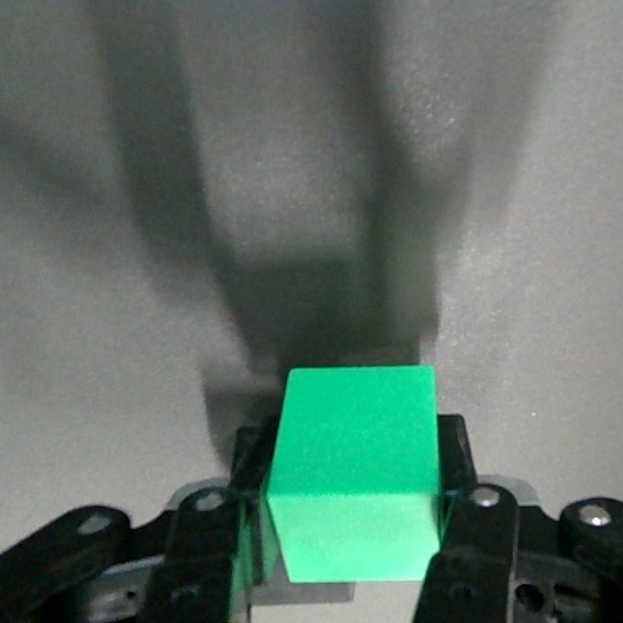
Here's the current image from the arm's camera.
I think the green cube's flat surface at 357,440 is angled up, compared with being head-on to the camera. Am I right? Yes
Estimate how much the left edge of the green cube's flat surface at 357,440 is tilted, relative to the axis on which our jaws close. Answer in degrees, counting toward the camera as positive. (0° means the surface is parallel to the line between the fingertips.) 1
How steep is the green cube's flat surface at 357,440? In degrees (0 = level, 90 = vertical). 89°
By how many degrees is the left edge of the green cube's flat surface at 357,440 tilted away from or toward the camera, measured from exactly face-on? Away by 3°
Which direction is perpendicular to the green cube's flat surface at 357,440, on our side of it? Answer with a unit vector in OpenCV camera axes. (-0.08, -0.75, -0.66)
